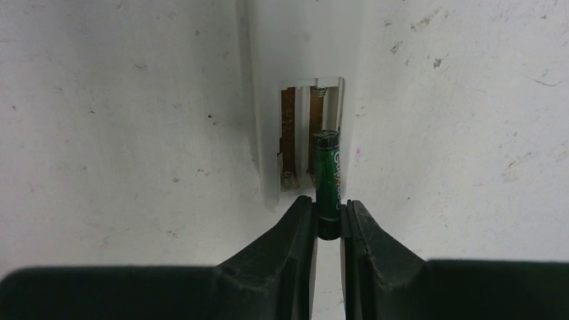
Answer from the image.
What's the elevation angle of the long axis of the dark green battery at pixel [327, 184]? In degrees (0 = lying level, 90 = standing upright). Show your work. Ends: lower [328, 239]; upper [327, 130]
Axis, upper to lower (right, down, forward): x=0.05, y=0.94, z=0.33
Up: x=0.18, y=0.61, z=-0.77
Result: 19 degrees
